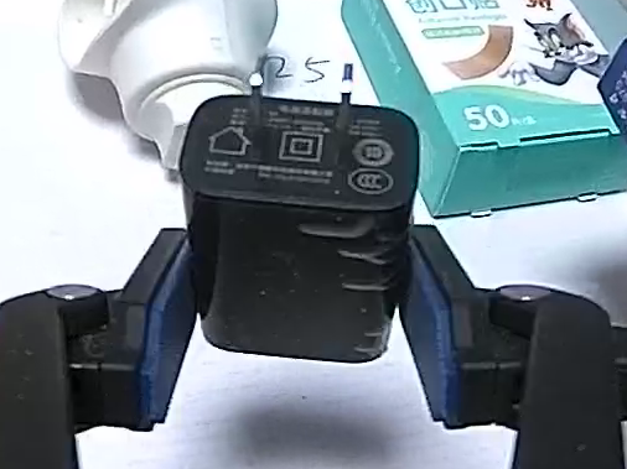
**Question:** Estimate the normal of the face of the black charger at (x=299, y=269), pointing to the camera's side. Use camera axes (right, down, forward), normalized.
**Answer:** [-0.13, 0.70, -0.70]

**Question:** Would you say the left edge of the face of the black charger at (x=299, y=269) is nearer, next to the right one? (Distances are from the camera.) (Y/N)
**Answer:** N

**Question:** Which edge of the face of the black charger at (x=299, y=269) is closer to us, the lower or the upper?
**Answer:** Upper

